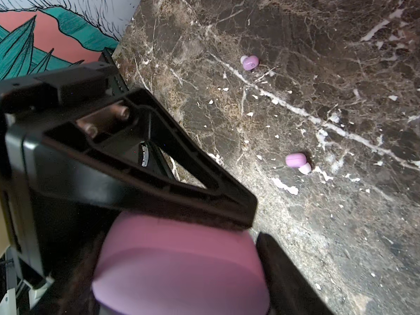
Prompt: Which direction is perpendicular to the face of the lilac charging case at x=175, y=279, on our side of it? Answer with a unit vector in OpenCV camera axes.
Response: (0.09, 0.39, -0.92)

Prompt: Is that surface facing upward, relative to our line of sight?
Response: Nope.

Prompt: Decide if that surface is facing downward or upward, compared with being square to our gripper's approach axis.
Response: Up.

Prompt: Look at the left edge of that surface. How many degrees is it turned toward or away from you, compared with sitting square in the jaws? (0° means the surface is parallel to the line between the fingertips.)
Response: 3 degrees away.

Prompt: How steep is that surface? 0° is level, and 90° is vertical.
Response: 46 degrees.

